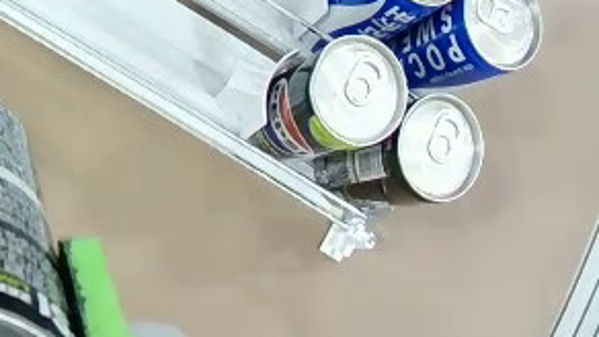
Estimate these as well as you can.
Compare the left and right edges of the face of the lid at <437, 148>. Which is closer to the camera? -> Left
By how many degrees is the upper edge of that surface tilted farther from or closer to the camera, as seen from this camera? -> Farther by 4 deg
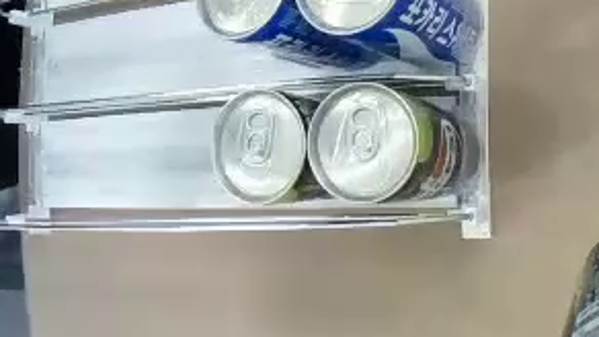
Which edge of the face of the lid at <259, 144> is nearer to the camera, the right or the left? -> Right
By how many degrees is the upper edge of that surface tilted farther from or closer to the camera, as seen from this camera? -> Farther by 3 deg
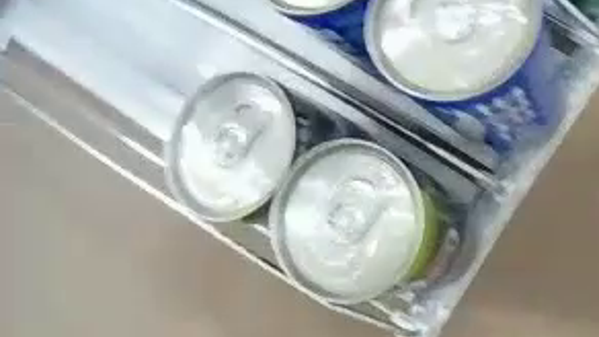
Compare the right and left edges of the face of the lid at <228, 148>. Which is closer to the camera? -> Right
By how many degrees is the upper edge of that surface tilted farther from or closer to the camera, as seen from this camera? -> Farther by 7 deg
